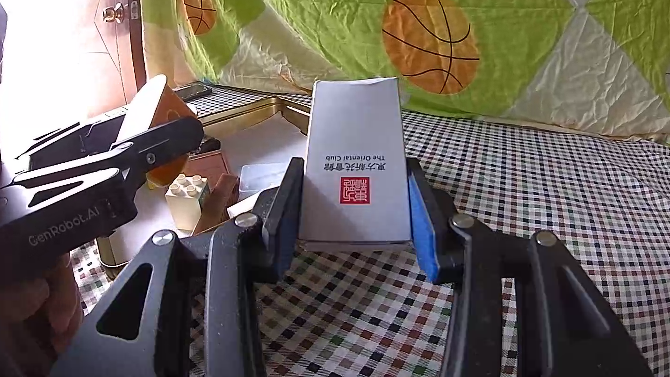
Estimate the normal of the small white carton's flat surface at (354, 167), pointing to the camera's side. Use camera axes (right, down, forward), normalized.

x=-0.11, y=-0.30, z=-0.95

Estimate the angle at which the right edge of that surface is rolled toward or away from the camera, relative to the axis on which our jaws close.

Toward by 4 deg.

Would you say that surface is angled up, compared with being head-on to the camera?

Yes.

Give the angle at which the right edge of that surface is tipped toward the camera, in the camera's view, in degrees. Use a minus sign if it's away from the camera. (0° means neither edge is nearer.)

3

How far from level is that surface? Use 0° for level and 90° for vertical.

36 deg.

